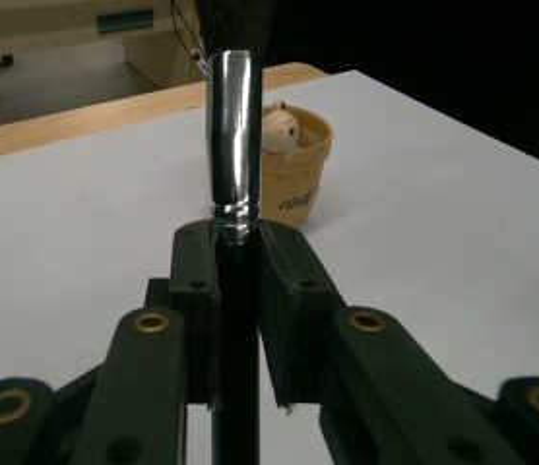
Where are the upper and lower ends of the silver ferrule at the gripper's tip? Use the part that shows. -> <235, 50> and <235, 243>
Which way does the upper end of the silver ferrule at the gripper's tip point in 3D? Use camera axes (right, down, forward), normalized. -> [0.01, -1.00, -0.04]
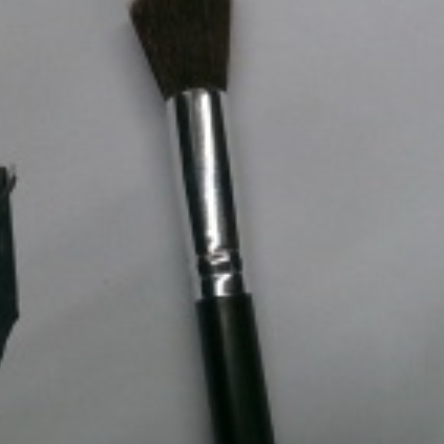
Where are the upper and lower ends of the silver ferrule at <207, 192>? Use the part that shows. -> <192, 89> and <223, 296>
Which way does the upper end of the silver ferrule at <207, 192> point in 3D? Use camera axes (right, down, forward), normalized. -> [-0.14, -0.96, 0.22]
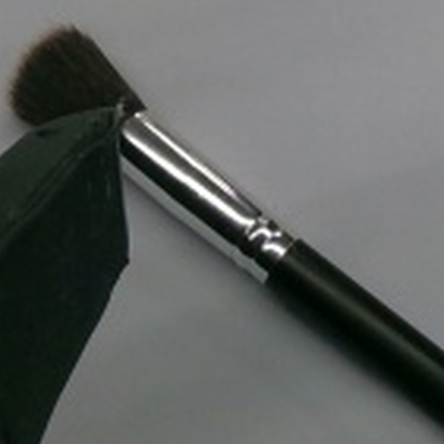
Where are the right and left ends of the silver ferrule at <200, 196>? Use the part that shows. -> <279, 262> and <119, 129>
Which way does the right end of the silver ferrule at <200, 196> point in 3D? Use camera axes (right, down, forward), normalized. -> [0.75, 0.62, -0.23]
